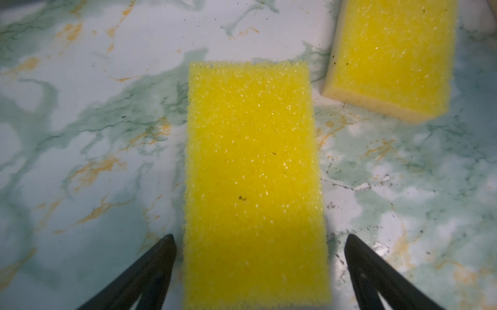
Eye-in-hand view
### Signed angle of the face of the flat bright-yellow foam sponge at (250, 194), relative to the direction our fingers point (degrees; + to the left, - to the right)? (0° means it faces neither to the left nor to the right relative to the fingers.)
-3

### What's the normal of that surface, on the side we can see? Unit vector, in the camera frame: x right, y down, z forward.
x=-0.01, y=-0.11, z=-0.99

